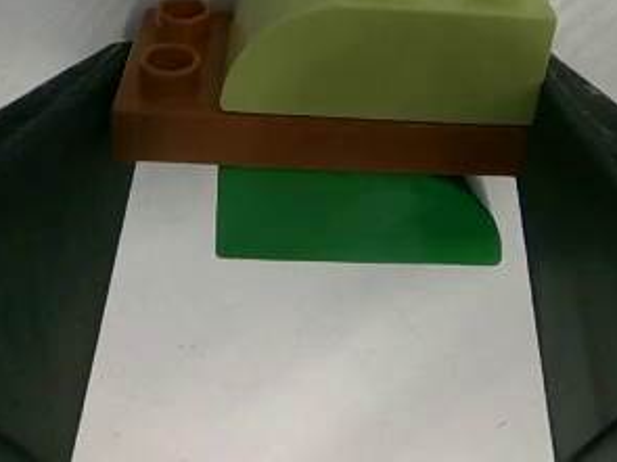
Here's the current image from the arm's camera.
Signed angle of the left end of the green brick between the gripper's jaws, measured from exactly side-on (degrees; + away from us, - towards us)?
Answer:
-6
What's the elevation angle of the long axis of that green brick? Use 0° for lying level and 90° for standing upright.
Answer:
2°
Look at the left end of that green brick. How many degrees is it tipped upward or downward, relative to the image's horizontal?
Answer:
up by 2°
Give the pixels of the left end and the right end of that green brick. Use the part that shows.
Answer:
column 214, row 214 and column 500, row 224
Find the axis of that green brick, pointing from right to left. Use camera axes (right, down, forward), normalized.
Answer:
(-1.00, -0.04, -0.04)
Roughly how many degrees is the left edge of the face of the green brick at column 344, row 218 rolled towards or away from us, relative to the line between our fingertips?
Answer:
towards by 3°
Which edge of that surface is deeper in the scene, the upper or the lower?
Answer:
lower
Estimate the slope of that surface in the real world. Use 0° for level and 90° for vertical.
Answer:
7°
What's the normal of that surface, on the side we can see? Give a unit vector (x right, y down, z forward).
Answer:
(0.01, 0.59, -0.80)
